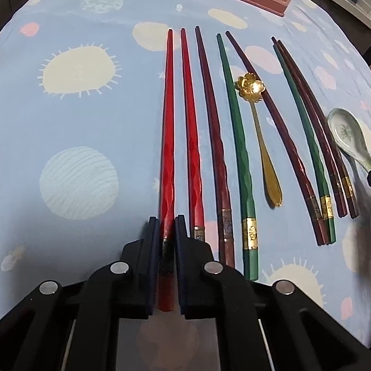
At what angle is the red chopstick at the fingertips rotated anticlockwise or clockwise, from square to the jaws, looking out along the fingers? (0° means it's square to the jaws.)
Clockwise by 1°
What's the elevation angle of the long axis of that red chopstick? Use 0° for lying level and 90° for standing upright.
2°
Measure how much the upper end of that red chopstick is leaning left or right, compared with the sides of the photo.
Right by 1°
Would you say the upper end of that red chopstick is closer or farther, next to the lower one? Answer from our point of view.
Farther
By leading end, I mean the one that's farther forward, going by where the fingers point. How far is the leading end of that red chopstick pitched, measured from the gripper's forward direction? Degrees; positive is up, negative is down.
47
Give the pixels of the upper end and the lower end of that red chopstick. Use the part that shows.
(x=169, y=29) and (x=165, y=311)
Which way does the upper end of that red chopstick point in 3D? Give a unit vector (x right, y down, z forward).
[-0.02, -0.93, 0.38]
